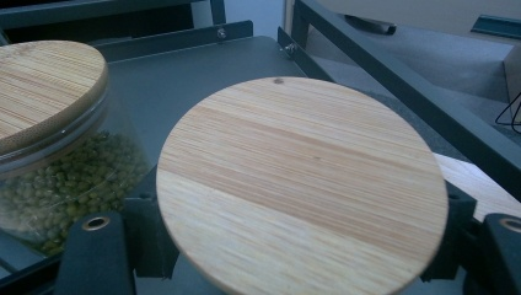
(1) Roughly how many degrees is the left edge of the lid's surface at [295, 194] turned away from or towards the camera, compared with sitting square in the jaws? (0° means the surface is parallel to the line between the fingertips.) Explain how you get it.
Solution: Normal (right, down, forward): [0.01, -0.64, -0.77]
Line between the fingertips: [1.00, 0.01, 0.01]
Result: 0°
